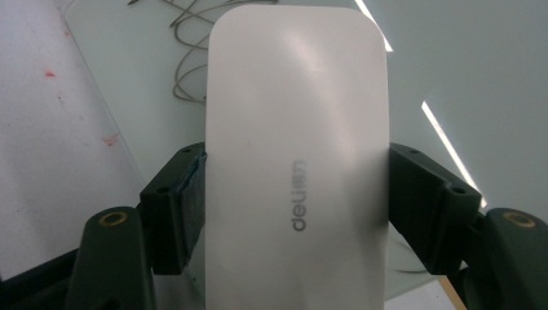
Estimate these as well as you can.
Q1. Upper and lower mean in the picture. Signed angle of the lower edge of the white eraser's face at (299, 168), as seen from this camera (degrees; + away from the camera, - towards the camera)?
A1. 0

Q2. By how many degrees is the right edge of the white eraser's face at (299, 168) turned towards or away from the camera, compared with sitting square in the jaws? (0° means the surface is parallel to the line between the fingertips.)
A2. Away by 1 degree.

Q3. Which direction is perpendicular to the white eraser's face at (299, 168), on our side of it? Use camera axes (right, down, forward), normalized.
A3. x=0.02, y=-0.05, z=-1.00

